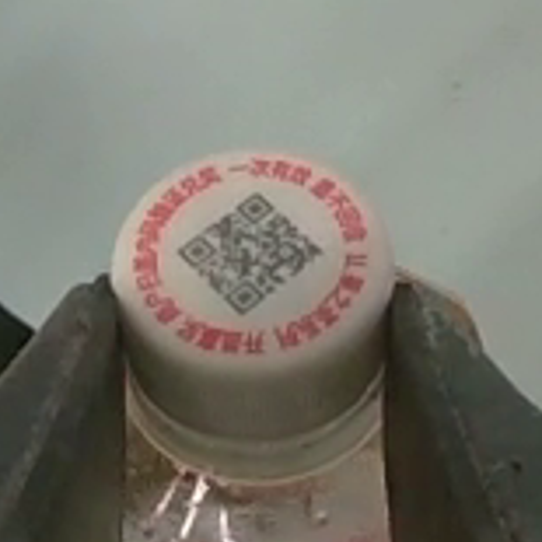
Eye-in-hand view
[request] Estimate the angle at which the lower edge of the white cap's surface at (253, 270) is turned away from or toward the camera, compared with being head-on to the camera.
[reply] 34° toward the camera
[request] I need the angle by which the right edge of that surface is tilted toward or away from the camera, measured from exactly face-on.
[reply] 3° toward the camera
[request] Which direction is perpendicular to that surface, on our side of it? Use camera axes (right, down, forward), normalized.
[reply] [-0.03, -0.56, -0.83]
